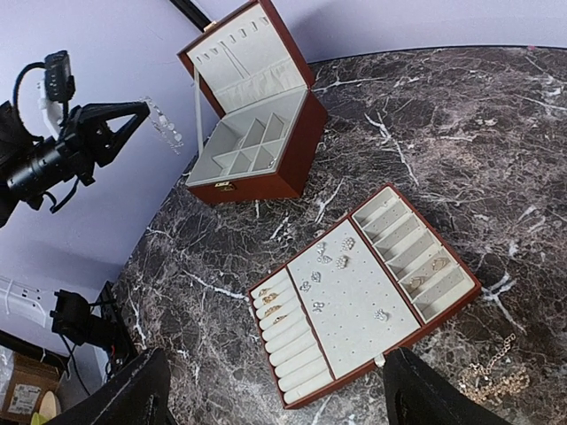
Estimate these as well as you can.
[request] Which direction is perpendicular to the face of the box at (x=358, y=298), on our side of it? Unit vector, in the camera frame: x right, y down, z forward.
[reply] (-0.57, -0.51, -0.64)
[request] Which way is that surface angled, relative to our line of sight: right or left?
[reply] Left
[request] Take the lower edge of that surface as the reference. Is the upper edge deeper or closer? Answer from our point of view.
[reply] Deeper
